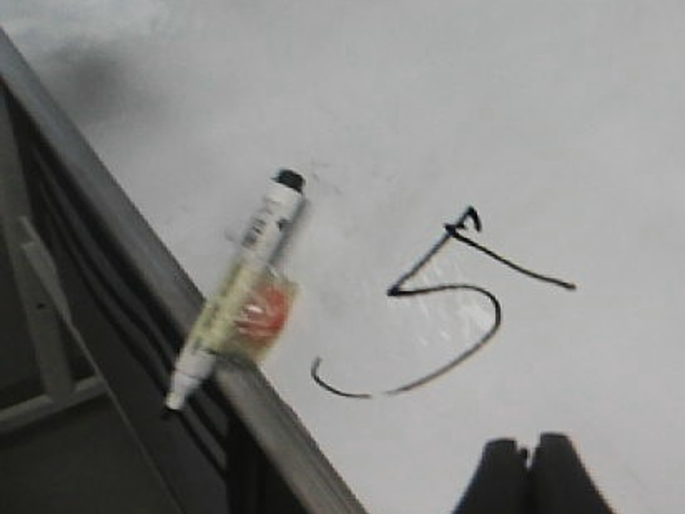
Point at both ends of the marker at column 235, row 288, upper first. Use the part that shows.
column 298, row 174 and column 169, row 409
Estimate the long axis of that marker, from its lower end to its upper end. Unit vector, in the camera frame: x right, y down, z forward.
x=0.45, y=-0.89, z=0.09
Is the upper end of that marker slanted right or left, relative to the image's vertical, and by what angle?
29 degrees right
